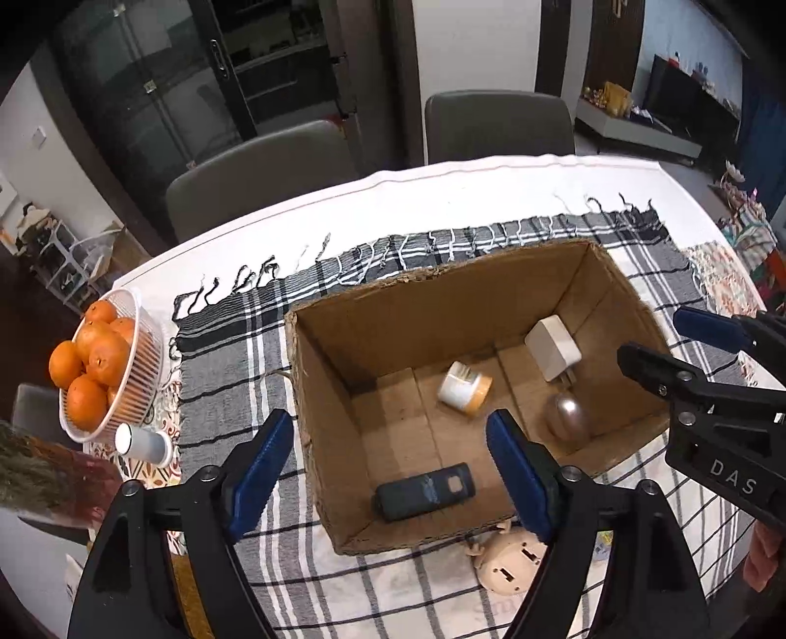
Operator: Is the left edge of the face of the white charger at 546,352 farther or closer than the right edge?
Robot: Farther
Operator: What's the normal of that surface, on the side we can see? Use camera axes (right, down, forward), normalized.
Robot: [-0.94, 0.28, -0.20]
